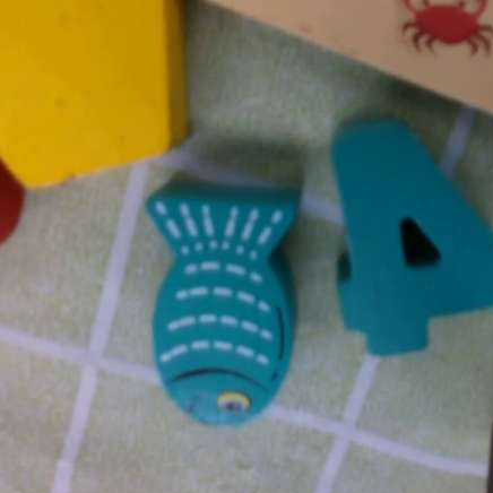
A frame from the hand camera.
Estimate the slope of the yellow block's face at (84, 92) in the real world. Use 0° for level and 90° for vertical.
6 degrees
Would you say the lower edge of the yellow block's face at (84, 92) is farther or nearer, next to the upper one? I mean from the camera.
farther
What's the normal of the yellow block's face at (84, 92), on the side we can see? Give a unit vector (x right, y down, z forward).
[-0.07, 0.34, -0.94]
